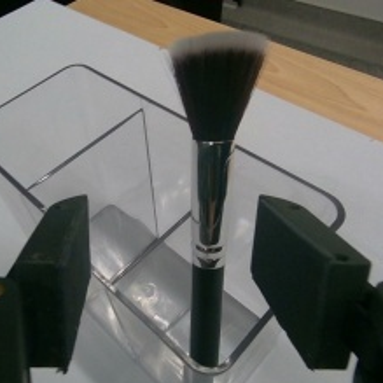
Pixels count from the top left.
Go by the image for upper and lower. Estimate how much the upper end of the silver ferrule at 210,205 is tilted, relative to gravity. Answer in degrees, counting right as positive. -1
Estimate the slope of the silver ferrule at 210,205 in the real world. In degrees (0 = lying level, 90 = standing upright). 63 degrees
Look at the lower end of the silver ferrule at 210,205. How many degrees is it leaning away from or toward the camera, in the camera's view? Away from the camera by 26 degrees
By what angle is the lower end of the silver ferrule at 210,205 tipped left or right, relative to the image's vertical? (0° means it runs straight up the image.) Left by 2 degrees
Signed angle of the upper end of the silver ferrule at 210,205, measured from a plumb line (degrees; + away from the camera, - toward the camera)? 27
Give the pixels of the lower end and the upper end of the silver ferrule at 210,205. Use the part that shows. 208,267 and 213,142
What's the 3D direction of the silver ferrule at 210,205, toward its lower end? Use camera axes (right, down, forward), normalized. (-0.01, 0.92, 0.39)
